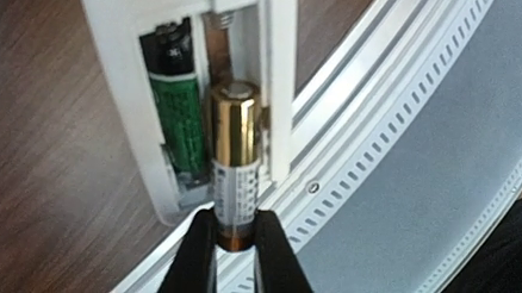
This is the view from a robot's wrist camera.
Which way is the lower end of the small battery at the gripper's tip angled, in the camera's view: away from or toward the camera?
away
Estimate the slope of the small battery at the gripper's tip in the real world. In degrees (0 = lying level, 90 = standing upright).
2°
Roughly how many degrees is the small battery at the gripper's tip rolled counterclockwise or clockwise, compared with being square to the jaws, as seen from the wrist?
2° counterclockwise
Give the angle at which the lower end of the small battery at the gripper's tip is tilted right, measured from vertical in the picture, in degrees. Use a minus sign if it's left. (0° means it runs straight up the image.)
2
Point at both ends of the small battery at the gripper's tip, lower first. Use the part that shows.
[239, 250] and [233, 80]
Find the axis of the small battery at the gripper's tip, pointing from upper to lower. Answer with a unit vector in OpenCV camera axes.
[0.00, 0.81, 0.59]
